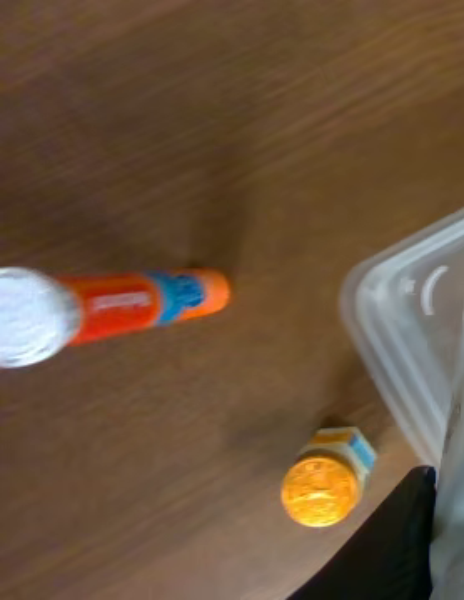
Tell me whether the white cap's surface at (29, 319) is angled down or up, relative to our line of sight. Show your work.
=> Normal (right, down, forward): (-0.39, 0.11, -0.92)
Result: down
